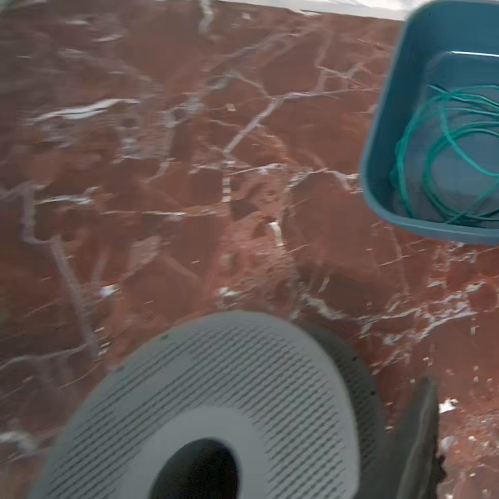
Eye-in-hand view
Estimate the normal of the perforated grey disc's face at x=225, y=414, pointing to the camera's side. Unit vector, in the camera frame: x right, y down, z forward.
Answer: (-0.54, -0.30, -0.79)
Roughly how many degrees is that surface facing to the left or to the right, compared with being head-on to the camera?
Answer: 35° left.
